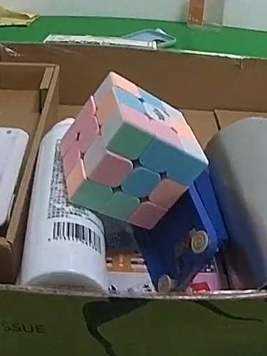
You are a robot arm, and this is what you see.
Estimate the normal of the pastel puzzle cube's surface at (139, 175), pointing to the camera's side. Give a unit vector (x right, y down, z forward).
(0.19, 0.59, -0.79)
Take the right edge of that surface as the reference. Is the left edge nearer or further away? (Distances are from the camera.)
nearer
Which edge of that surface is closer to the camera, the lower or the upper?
upper
